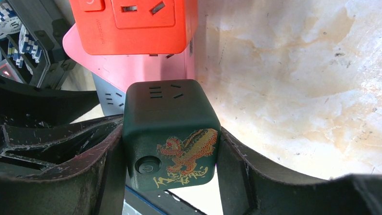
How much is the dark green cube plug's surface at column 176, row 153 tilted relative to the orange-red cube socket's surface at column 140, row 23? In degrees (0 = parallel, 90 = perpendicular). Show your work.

Normal (right, down, forward): x=0.19, y=0.51, z=-0.84
Other normal: x=0.00, y=0.61, z=-0.79
Result: 12°

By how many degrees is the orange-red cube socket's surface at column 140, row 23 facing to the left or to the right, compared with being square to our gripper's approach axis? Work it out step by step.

Normal (right, down, forward): x=0.00, y=0.61, z=-0.79
Fingers: x=-0.04, y=-0.78, z=0.62
Result: left by 3°

